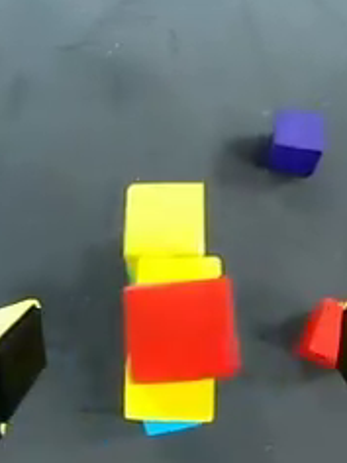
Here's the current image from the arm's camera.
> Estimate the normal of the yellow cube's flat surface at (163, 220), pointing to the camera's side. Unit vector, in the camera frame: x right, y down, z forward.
[-0.04, -0.37, -0.93]
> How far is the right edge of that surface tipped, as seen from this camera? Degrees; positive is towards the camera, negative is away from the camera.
4
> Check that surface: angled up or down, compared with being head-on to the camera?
Up
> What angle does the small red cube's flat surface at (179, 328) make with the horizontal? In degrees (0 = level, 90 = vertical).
5 deg
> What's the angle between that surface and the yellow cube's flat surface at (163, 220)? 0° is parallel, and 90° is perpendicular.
5 deg
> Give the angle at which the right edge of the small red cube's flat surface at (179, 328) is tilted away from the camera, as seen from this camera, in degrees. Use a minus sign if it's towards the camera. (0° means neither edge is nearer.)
-2
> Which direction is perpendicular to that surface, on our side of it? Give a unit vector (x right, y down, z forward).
[-0.04, -0.28, -0.96]
